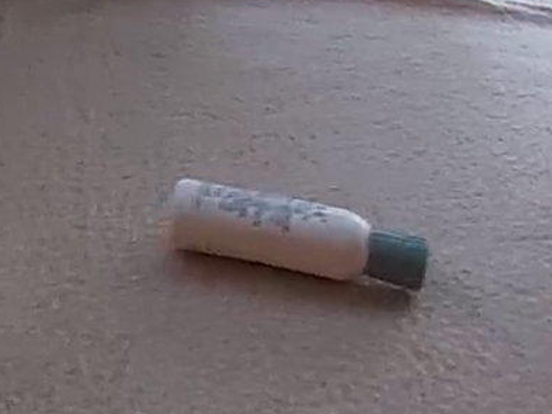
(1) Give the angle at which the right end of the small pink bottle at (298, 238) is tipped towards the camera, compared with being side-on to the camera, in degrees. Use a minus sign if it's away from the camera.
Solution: 0
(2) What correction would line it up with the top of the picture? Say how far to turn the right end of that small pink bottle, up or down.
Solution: turn it up by 13 deg
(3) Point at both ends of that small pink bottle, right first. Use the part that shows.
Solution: (427, 272) and (167, 211)
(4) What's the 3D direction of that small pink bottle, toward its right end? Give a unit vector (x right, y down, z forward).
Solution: [0.98, 0.18, -0.03]
